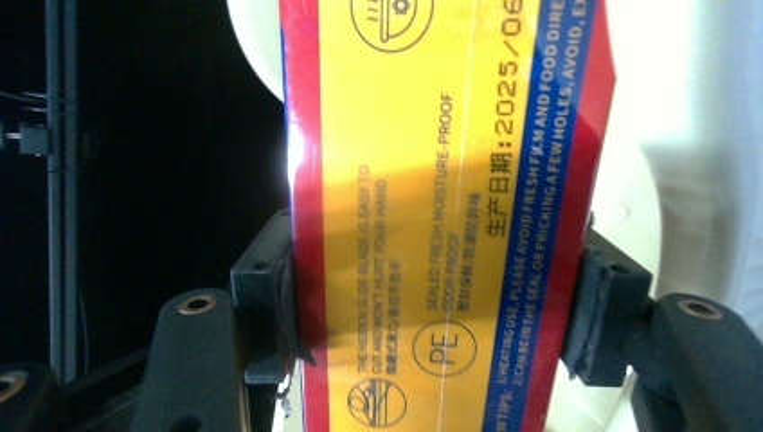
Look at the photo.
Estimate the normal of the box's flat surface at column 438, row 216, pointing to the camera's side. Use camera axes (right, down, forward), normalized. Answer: (-0.05, 0.29, -0.95)
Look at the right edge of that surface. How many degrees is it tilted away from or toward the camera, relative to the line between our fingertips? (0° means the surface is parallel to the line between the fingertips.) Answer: 3° toward
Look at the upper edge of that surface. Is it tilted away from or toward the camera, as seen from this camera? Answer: toward
